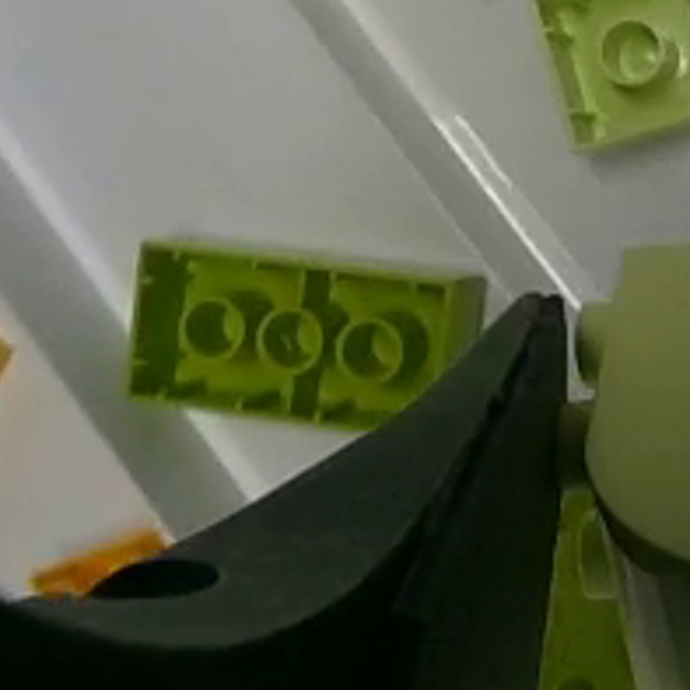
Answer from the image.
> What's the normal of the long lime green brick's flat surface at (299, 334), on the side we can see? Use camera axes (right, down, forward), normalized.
x=-0.35, y=0.09, z=-0.93
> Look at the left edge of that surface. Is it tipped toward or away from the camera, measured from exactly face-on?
away from the camera
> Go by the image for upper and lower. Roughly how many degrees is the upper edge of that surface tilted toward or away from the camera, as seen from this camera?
5° toward the camera
